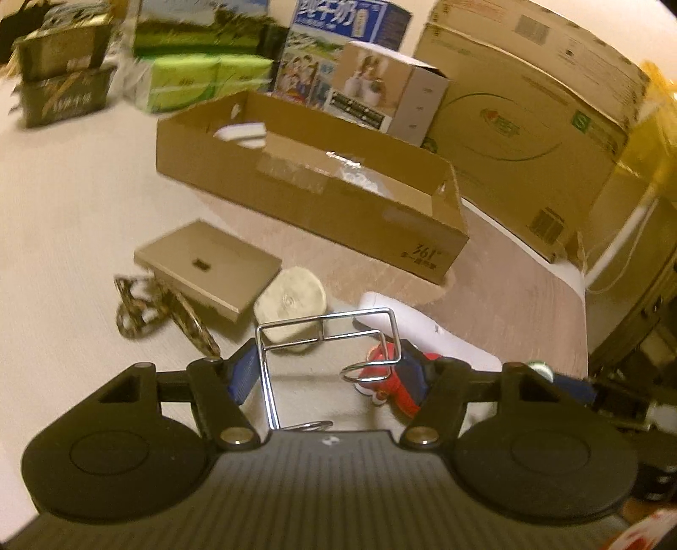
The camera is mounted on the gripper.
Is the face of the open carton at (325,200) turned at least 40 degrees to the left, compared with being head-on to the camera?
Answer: No
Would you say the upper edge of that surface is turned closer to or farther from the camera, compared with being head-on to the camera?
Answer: Closer
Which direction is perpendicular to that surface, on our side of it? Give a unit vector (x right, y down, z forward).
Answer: [-0.22, 0.65, -0.73]
